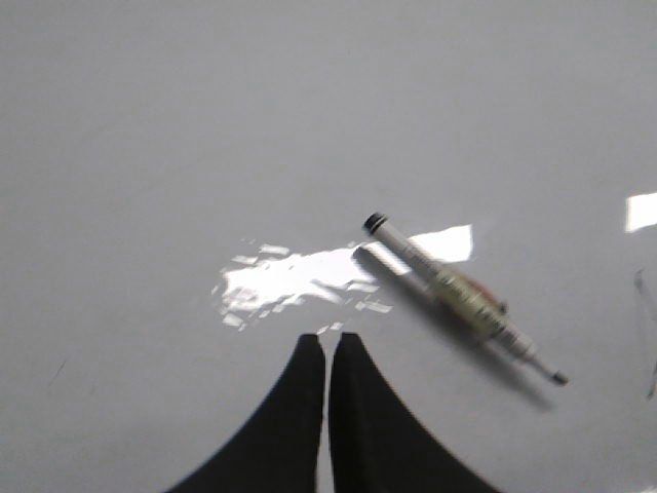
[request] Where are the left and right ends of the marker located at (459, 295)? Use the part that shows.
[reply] (368, 218) and (565, 384)
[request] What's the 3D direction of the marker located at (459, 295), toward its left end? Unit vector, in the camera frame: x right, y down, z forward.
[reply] x=-0.73, y=-0.65, z=0.23
